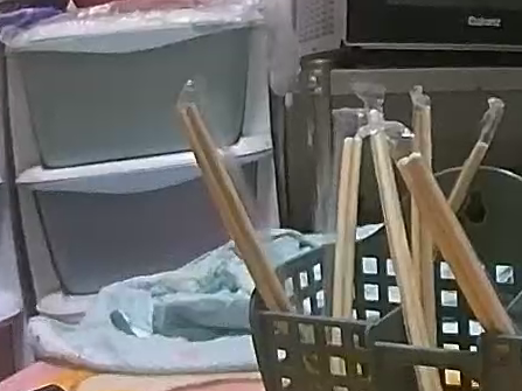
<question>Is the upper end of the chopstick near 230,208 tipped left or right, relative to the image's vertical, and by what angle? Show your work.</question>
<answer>Ends: upper 183,97; lower 284,317
Result: 25° left</answer>
